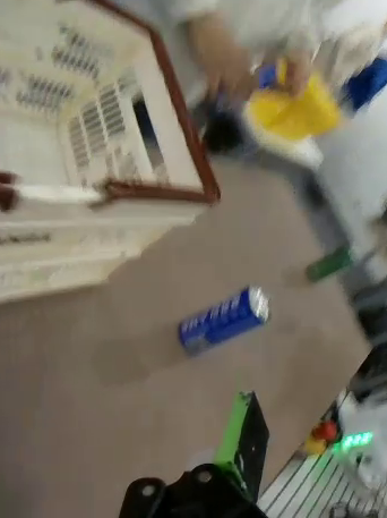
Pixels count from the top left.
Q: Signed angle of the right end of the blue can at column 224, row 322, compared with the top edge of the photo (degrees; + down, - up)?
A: -24
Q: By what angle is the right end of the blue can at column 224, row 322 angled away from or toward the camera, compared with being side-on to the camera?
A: toward the camera by 33°
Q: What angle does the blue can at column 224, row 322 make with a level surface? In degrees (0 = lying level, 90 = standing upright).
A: 87°
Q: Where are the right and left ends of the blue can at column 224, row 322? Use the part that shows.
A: column 268, row 302 and column 180, row 341
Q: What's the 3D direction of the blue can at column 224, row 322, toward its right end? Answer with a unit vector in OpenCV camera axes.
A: (0.74, -0.40, -0.54)
